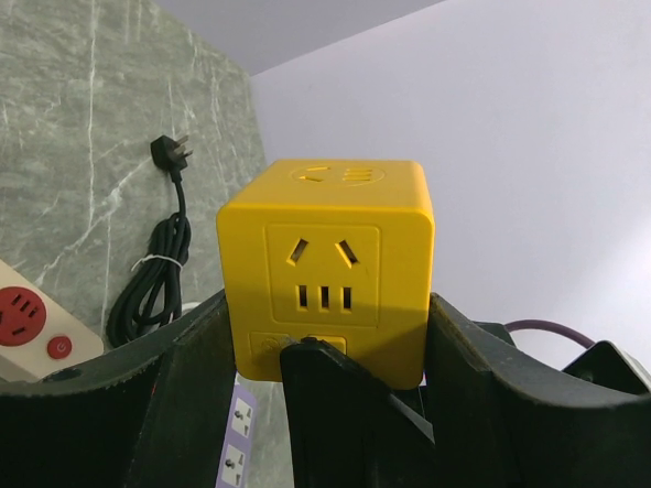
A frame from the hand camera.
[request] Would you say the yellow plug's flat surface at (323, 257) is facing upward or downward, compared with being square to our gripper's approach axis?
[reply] Up
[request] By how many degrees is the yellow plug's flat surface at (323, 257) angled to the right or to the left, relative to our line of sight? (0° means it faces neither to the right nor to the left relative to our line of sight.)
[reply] Left by 9 deg
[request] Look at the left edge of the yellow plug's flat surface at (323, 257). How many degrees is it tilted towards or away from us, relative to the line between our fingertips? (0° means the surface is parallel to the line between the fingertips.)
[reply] Away by 4 deg
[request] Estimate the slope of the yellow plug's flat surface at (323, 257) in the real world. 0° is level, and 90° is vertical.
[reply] 86 deg
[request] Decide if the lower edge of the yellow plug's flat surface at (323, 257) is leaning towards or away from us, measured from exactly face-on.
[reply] Away
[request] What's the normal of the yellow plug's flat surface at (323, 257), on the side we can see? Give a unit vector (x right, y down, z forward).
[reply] x=-0.14, y=0.39, z=-0.91
